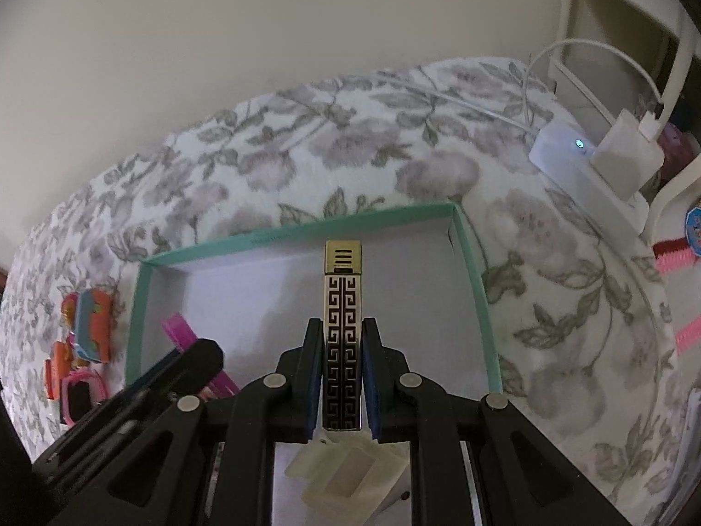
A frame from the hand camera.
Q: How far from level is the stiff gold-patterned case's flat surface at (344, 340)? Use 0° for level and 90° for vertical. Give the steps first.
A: Normal (right, down, forward): (0.02, -0.32, -0.95)
Up: (-0.16, -0.40, -0.90)
Result: 12 degrees
